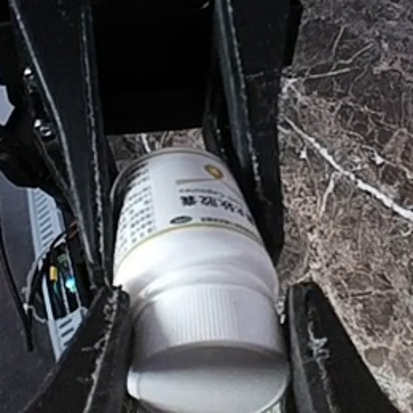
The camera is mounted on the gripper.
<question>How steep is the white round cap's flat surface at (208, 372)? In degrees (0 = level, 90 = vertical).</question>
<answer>61°.</answer>
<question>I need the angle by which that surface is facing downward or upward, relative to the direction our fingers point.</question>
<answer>Upward by 20°.</answer>
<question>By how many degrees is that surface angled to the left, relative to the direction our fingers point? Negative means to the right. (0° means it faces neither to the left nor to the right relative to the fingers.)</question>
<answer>-3</answer>
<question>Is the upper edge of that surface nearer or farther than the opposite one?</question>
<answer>Nearer.</answer>
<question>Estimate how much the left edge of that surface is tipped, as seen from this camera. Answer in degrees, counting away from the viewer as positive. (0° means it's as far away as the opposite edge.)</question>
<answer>-3</answer>
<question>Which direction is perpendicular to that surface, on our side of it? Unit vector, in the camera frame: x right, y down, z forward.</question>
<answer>(0.04, 0.40, -0.92)</answer>
